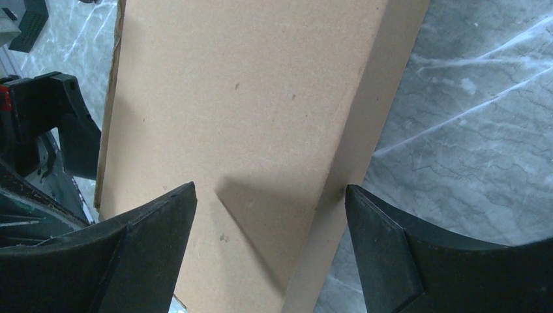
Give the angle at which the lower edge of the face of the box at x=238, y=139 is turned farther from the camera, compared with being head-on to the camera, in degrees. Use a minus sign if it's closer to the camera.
1
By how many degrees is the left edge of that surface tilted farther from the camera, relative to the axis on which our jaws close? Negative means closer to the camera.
33
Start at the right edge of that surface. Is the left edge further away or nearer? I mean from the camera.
further away
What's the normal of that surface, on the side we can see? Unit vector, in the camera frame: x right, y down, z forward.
x=-0.56, y=0.06, z=-0.83
